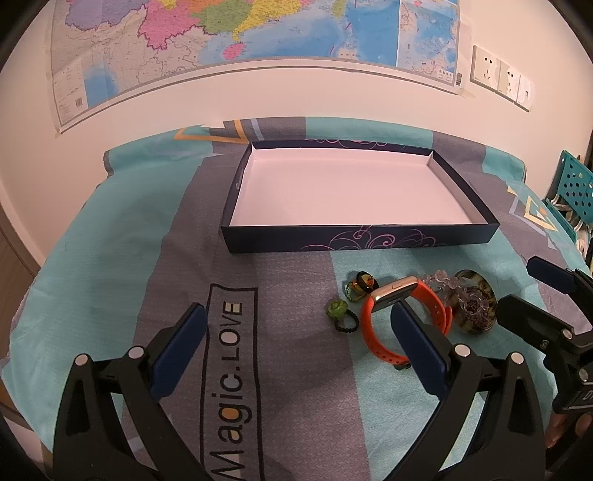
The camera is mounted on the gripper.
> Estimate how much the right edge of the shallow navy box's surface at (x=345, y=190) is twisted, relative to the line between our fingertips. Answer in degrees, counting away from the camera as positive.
0
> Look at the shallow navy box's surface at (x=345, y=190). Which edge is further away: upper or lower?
Upper
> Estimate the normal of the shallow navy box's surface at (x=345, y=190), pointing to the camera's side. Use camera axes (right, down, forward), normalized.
(0.00, -0.67, -0.74)
